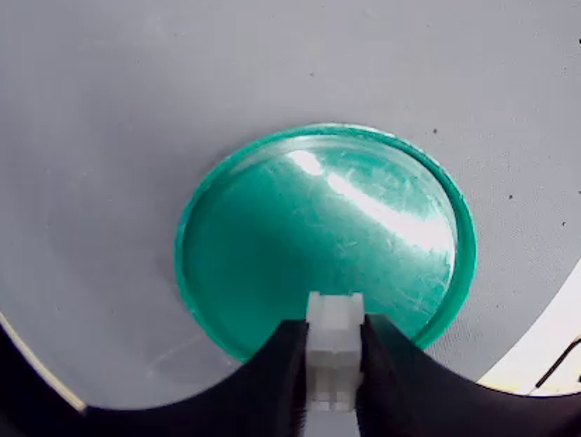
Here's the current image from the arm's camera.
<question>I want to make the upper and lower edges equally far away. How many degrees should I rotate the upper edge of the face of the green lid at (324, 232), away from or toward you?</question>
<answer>turn it away from me by 17°</answer>
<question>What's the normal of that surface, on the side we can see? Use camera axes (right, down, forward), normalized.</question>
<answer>(-0.02, 0.25, -0.97)</answer>
